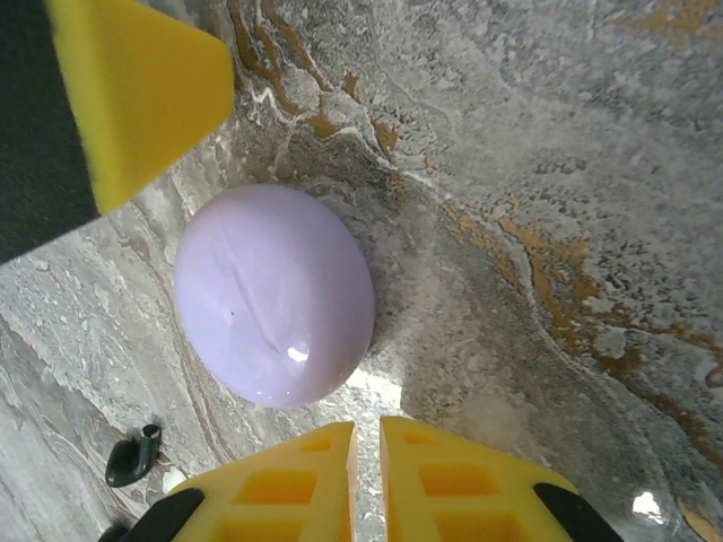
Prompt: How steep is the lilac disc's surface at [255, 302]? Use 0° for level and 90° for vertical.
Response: 9°

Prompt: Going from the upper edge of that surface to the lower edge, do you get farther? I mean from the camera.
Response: Yes

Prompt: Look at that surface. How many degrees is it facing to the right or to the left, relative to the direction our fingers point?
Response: To the left by 27°

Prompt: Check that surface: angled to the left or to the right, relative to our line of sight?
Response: To the left

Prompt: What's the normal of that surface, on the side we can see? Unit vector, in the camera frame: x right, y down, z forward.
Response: [-0.44, 0.10, -0.89]

